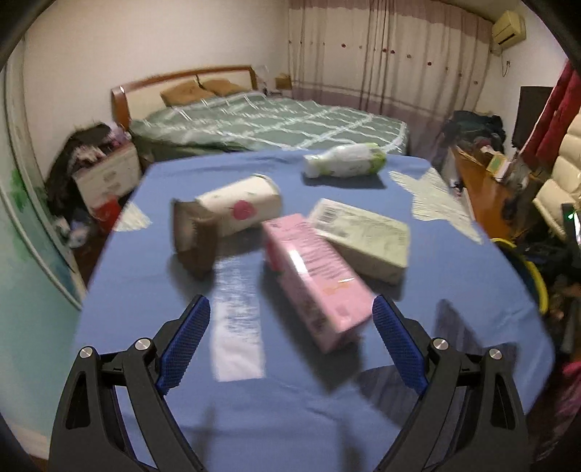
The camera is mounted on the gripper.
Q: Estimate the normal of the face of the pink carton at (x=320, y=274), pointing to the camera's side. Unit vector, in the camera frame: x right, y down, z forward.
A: [0.07, -0.72, -0.69]
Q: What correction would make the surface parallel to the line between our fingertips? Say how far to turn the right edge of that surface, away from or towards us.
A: Turn it towards us by 2°.
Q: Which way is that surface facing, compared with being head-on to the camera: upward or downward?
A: Upward.
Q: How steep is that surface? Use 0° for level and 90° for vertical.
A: 1°.
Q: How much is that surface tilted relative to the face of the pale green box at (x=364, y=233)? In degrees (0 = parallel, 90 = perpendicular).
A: 1°.
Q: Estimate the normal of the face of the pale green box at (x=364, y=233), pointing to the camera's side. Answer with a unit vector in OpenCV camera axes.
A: [0.06, -0.74, -0.67]
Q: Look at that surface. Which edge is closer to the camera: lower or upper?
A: The lower edge.
